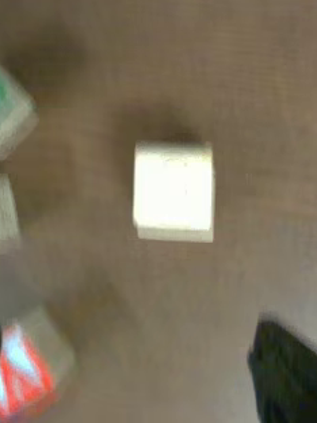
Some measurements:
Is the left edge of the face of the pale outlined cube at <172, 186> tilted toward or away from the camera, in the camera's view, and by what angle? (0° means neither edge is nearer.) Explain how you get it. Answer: Normal (right, down, forward): [-0.08, 0.07, -0.99]
Result: Away by 3 degrees
